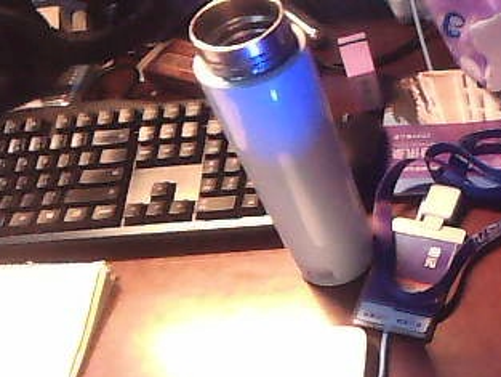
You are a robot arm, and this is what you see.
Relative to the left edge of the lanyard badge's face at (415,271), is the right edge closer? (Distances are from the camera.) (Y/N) Y
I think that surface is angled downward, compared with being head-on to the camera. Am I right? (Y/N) N
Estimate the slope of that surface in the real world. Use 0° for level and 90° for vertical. 0 degrees
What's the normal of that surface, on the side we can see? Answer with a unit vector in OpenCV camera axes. x=-0.33, y=-0.69, z=-0.64
